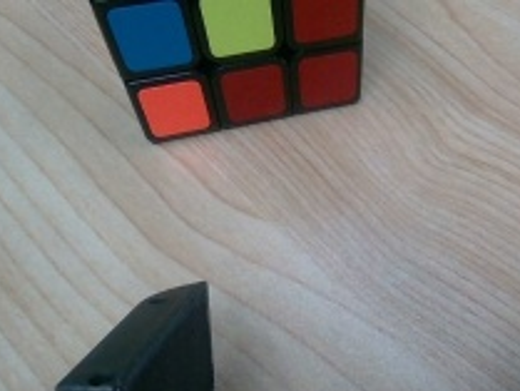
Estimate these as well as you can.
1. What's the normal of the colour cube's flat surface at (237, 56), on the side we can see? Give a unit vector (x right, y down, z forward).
[0.18, 0.69, -0.70]
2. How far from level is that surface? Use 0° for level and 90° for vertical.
86°
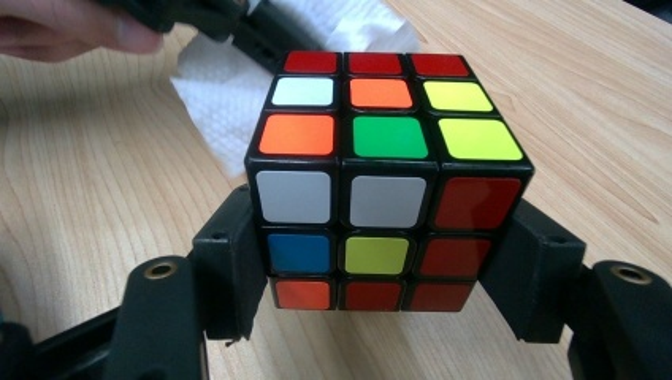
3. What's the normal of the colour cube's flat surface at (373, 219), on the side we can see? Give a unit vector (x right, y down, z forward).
[0.01, 0.63, -0.77]
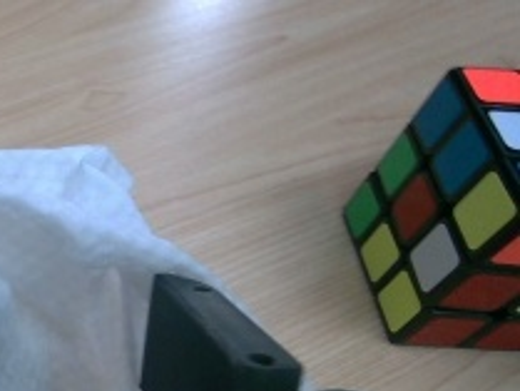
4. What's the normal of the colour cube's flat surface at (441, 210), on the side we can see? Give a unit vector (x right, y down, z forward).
[-0.92, -0.10, -0.39]
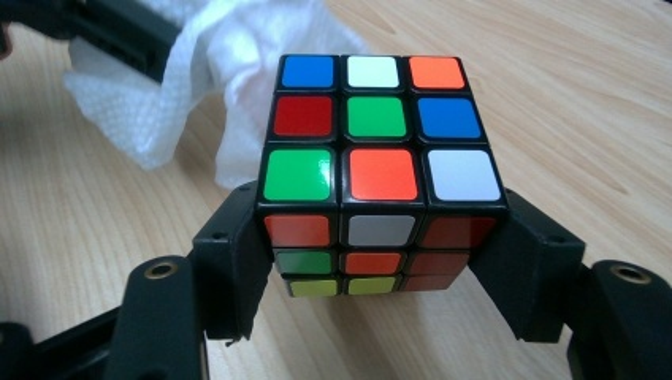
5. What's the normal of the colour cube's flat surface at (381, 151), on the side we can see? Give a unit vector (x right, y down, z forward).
[0.01, -0.56, -0.83]
